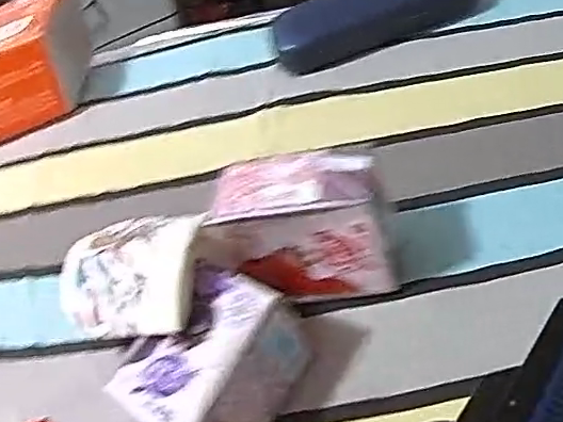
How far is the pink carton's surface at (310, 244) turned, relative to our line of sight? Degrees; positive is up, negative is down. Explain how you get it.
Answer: Normal (right, down, forward): x=-0.17, y=0.66, z=-0.73
Result: -44
